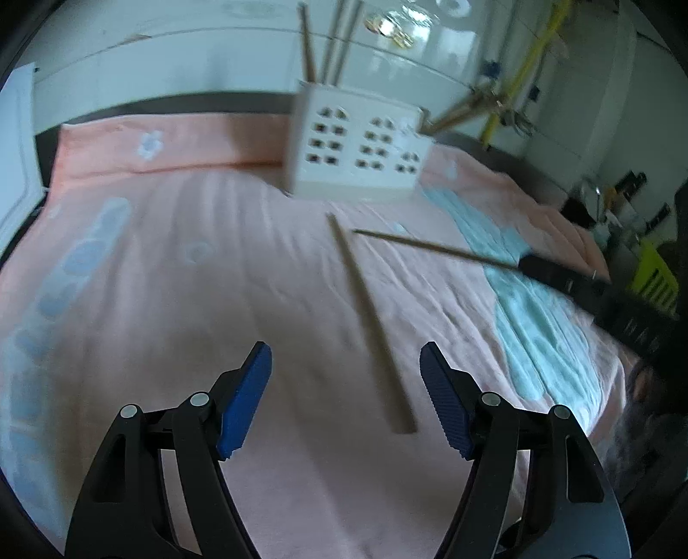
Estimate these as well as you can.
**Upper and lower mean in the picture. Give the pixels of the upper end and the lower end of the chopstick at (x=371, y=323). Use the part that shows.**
(x=332, y=212) and (x=408, y=434)

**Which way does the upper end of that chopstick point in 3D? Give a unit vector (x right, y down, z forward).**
[-0.22, -0.71, 0.67]

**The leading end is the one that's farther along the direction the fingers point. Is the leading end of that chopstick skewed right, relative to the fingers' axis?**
no

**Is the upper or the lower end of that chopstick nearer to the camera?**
the lower end

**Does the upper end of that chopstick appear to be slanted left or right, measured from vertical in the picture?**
left

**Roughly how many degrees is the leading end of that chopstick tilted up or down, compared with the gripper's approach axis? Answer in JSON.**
{"direction": "up", "degrees": 31}

